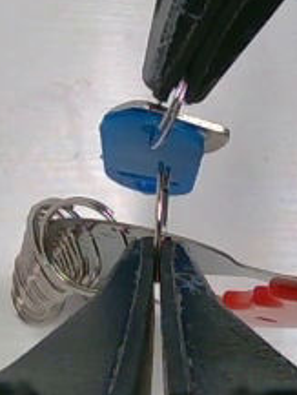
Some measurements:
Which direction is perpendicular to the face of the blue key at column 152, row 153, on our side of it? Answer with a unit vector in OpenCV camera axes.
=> (-0.30, 0.83, -0.48)
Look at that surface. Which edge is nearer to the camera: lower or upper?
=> Upper.
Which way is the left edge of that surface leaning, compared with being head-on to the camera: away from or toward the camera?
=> Away.
